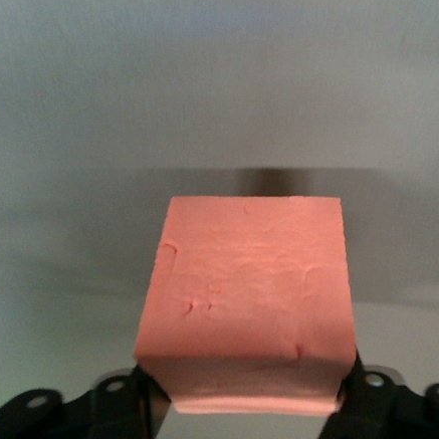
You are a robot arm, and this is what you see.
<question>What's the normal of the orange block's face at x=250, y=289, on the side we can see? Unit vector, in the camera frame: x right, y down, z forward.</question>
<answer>x=-0.10, y=-0.57, z=-0.82</answer>
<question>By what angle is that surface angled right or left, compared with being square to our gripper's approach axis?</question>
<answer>Right by 2°.</answer>
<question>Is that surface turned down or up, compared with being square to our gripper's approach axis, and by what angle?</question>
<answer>Up by 44°.</answer>
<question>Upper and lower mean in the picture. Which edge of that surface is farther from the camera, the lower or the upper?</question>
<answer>The upper edge.</answer>
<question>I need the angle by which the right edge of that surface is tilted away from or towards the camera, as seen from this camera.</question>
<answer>Towards the camera by 3°.</answer>
